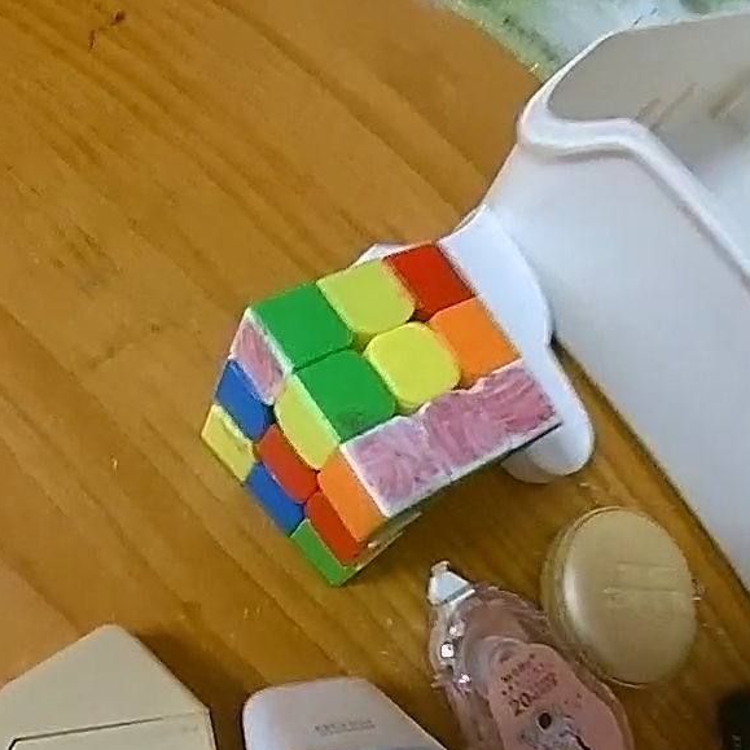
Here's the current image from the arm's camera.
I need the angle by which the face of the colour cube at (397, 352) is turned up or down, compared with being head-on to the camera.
32 degrees up
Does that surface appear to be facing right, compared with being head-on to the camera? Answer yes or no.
yes
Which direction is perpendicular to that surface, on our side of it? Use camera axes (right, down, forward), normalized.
x=0.34, y=-0.47, z=-0.82
